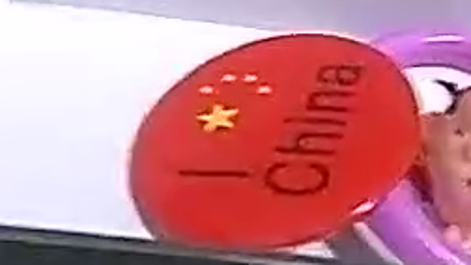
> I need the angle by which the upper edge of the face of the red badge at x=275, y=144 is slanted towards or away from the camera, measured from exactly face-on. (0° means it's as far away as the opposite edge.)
away from the camera by 43°
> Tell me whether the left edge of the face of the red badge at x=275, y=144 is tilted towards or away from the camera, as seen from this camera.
away from the camera
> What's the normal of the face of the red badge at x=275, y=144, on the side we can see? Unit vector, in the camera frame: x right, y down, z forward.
[-0.23, -0.68, -0.70]
